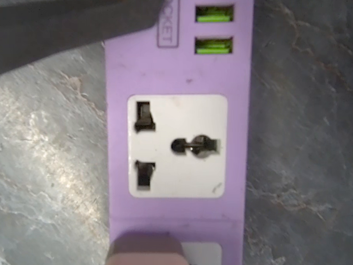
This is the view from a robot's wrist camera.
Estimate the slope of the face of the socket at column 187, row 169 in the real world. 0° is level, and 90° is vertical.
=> 0°
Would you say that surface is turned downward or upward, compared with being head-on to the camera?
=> down
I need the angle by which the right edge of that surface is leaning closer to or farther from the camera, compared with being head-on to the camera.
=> farther by 8°
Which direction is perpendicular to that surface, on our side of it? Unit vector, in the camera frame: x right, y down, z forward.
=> (0.09, 0.13, -0.99)
